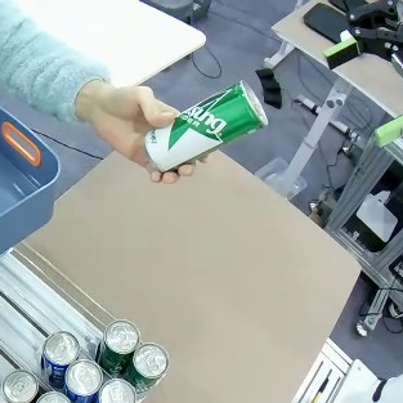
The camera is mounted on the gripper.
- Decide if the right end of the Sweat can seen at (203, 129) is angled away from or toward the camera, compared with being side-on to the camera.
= toward
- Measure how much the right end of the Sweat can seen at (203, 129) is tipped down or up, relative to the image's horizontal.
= up by 27°
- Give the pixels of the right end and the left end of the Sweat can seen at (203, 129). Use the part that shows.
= (258, 101) and (149, 158)
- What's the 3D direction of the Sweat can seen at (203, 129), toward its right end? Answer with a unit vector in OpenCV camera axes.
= x=0.86, y=-0.39, z=-0.32
